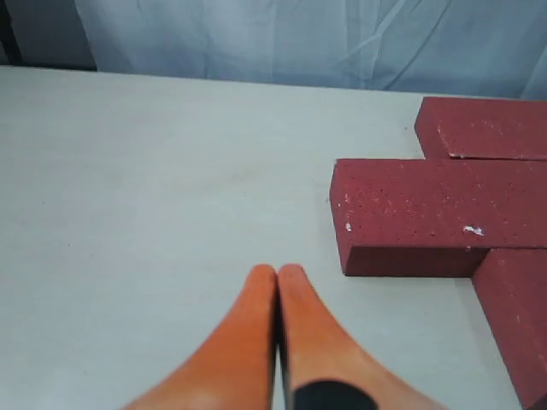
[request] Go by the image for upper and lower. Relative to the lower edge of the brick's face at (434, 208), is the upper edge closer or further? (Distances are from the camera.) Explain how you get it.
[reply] Normal (right, down, forward): [0.05, -0.67, -0.74]
Result: Further.
